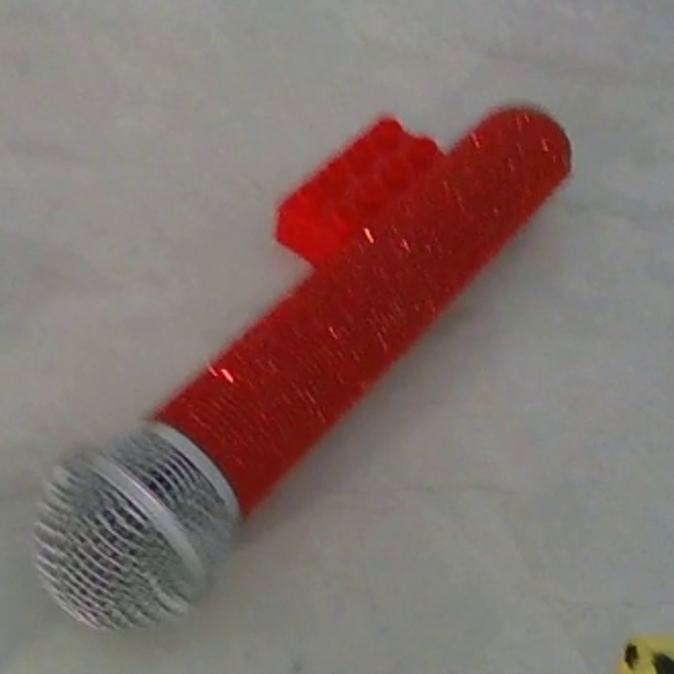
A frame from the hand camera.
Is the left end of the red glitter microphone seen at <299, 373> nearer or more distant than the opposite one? Nearer.
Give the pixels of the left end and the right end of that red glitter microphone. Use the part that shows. <62, 607> and <554, 121>
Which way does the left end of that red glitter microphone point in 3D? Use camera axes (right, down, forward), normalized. [-0.57, 0.57, -0.60]
